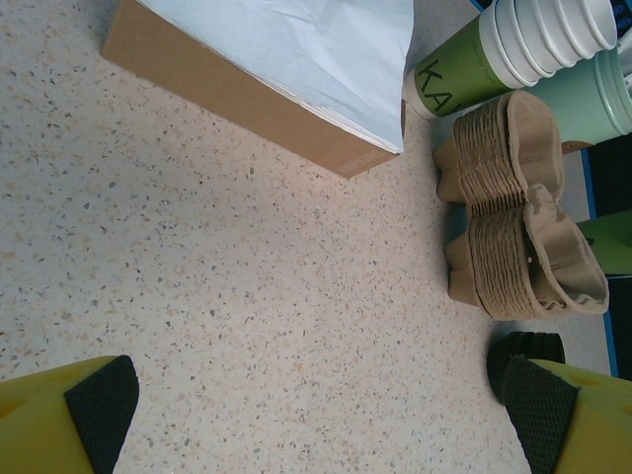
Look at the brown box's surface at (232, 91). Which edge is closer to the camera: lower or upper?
upper
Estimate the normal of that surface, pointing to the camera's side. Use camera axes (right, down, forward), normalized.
(-0.14, 0.95, -0.29)
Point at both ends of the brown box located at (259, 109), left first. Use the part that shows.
(109, 29) and (384, 175)
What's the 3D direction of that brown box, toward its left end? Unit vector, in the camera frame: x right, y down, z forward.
(-0.79, -0.28, -0.54)
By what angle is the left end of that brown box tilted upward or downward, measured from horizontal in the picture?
up by 28 degrees
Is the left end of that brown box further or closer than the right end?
closer
